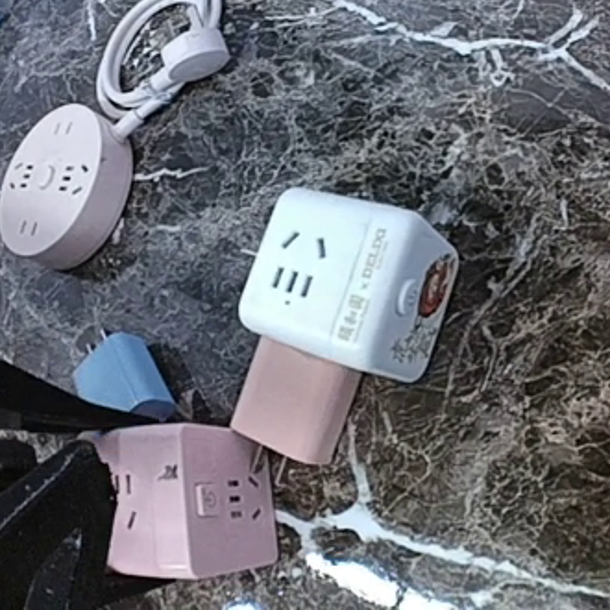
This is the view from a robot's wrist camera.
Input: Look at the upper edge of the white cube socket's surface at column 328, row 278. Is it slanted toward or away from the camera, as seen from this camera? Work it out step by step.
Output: Normal (right, down, forward): x=-0.51, y=-0.21, z=-0.83
Result: Away.
